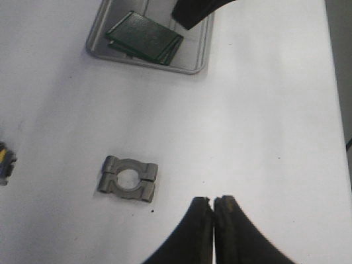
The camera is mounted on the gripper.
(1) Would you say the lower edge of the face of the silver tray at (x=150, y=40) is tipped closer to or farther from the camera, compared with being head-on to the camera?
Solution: closer
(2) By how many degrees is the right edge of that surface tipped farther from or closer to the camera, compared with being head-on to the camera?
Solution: 0°
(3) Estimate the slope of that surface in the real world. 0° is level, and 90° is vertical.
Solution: 1°
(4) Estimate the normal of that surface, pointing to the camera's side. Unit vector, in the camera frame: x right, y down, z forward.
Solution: [0.04, -0.53, -0.85]
